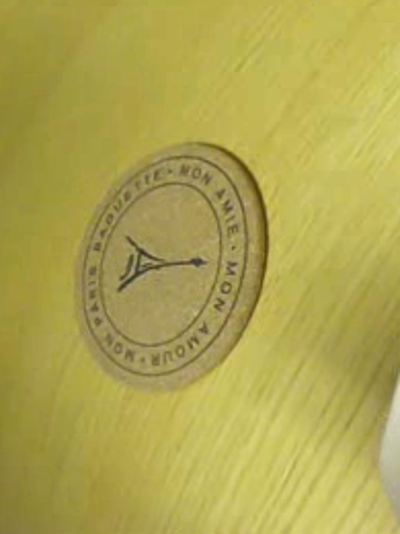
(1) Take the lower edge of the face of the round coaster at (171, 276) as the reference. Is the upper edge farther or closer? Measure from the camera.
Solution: Farther
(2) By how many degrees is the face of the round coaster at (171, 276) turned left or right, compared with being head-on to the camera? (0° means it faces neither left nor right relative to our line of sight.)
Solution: 43 deg left
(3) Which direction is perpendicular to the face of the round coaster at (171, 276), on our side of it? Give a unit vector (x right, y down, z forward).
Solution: (-0.63, -0.21, -0.75)
